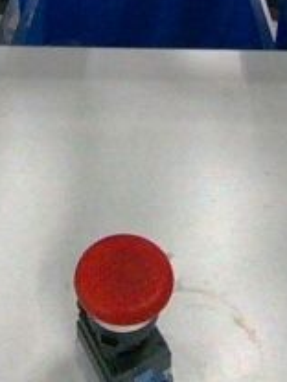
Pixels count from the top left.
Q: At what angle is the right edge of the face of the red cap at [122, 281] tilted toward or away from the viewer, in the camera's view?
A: toward by 2°
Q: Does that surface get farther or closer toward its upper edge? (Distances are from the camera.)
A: farther
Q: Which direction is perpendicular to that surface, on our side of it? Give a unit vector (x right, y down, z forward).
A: (-0.01, -0.56, -0.83)
